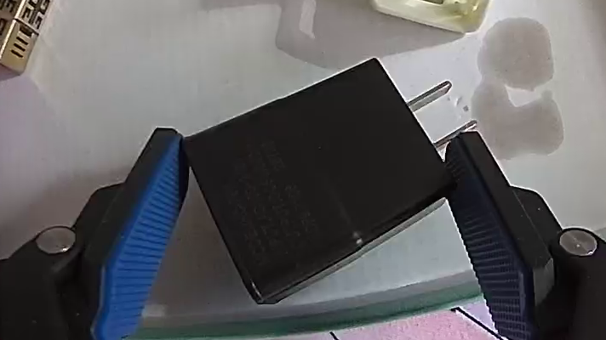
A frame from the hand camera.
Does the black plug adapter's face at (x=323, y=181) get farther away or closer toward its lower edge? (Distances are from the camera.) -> closer
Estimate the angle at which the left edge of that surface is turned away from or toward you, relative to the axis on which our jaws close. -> away by 6 deg
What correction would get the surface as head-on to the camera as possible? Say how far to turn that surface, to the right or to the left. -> turn it right by 5 deg
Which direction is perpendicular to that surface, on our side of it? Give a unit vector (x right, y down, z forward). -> (-0.11, -0.21, -0.97)
